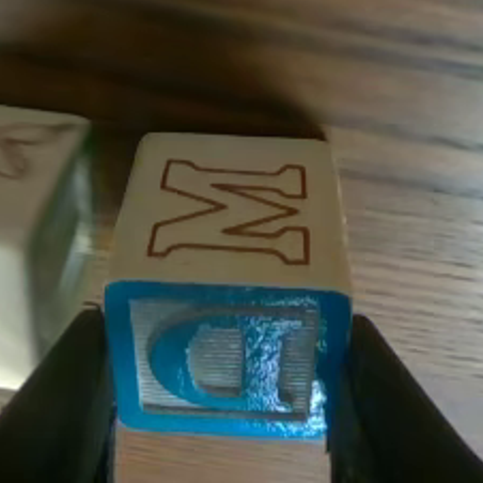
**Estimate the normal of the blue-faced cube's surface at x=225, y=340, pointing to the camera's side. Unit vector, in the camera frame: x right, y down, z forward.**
x=-0.01, y=0.55, z=-0.84

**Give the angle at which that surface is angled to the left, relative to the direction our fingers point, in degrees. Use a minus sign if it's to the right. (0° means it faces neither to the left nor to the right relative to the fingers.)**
1

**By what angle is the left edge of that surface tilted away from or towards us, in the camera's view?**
away from us by 2 deg

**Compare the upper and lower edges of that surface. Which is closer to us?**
the upper edge

